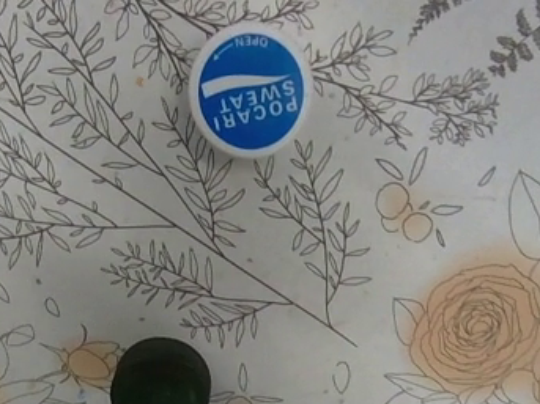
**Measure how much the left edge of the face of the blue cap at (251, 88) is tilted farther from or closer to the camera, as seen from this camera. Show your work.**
Normal (right, down, forward): (0.04, 0.18, -0.98)
Result: 0 degrees

